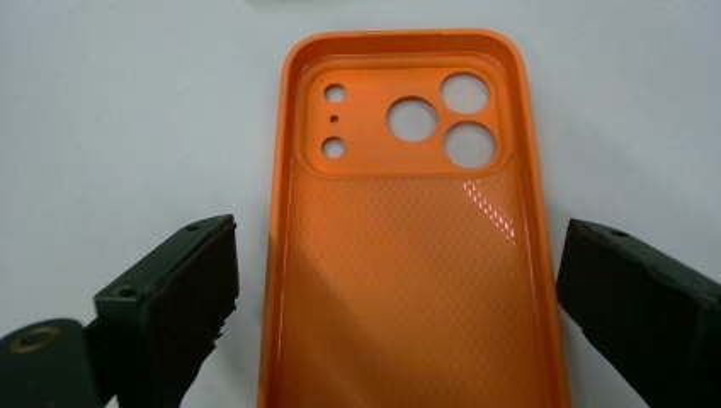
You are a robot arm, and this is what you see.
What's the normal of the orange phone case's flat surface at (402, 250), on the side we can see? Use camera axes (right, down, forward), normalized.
x=-0.07, y=-0.28, z=-0.96
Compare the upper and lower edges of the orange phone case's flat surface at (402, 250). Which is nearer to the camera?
Lower
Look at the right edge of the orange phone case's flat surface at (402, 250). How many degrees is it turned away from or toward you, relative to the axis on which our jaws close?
Toward by 5 degrees
